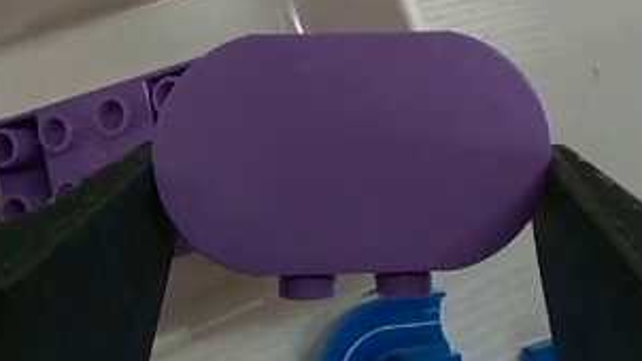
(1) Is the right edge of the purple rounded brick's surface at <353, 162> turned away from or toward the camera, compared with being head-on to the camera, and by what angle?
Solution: 1 degree toward
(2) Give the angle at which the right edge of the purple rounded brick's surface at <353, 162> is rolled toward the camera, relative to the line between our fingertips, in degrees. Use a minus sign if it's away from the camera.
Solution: -2
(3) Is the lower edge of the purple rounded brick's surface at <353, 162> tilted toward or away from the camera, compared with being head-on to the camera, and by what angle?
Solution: 3 degrees away
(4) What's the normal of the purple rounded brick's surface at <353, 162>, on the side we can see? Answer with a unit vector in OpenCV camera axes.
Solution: x=-0.06, y=0.07, z=-1.00
